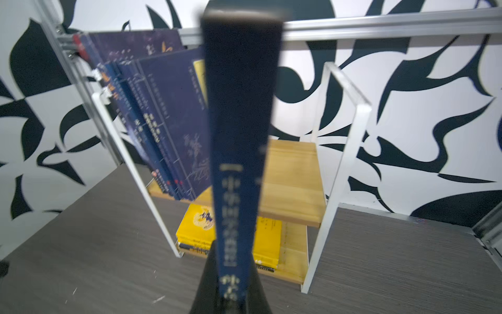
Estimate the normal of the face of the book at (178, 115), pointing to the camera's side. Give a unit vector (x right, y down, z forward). [0.81, 0.13, -0.57]
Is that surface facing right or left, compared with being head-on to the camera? Right
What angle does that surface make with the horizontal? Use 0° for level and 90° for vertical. 78 degrees
